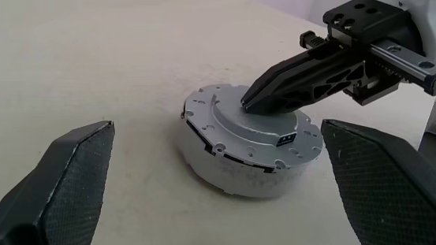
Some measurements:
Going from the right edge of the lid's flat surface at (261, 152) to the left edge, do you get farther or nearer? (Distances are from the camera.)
nearer
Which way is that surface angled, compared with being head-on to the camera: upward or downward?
upward
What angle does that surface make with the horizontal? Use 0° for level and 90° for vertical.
8 degrees
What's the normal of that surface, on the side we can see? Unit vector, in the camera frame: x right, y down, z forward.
[0.11, -0.78, -0.62]
